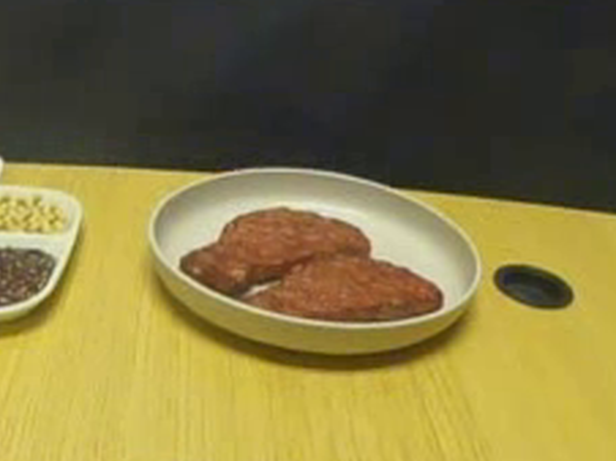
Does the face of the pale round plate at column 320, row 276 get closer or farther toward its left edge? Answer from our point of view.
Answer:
closer
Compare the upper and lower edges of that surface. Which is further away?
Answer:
upper
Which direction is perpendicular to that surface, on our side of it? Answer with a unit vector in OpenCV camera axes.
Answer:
x=0.15, y=-0.88, z=-0.45
